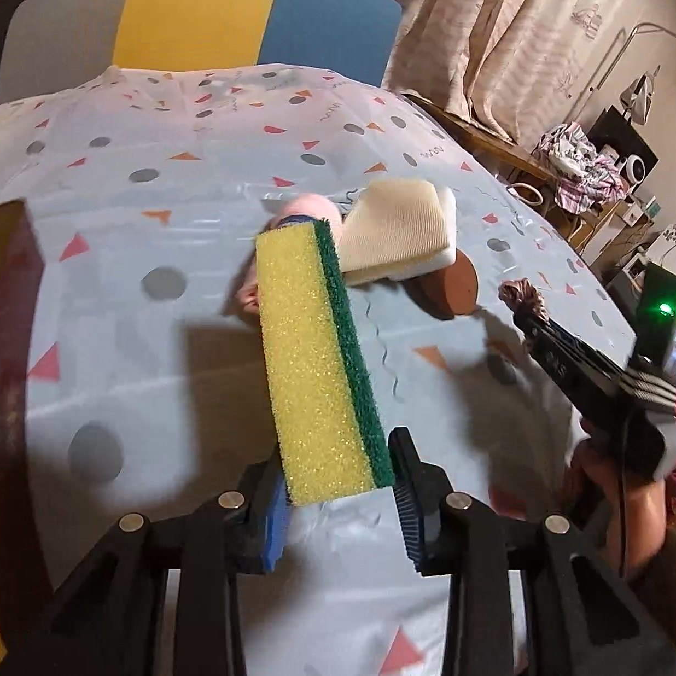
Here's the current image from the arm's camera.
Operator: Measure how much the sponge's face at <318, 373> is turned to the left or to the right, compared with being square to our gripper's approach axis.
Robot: 4° left
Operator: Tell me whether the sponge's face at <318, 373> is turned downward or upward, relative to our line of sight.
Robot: Up
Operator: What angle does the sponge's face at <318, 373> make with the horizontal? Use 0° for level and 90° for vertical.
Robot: 26°
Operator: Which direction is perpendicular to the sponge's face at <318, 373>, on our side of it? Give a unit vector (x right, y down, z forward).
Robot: [-0.05, -0.41, -0.91]
